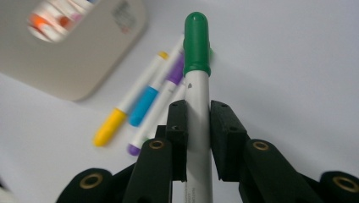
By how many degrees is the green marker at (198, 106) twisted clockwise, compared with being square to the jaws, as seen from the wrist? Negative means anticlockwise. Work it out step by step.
Ends: upper (198, 12); lower (198, 202)
Axis, lower to upper (right, down, forward): x=0.03, y=-0.95, z=0.31
Fingers: x=0.00, y=-0.31, z=0.95
Result: 2
